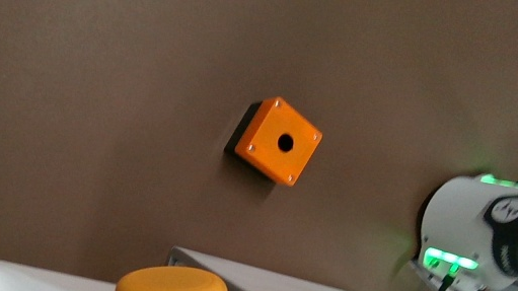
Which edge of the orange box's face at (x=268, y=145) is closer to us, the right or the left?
left
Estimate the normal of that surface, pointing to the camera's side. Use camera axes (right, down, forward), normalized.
x=0.48, y=0.01, z=-0.88
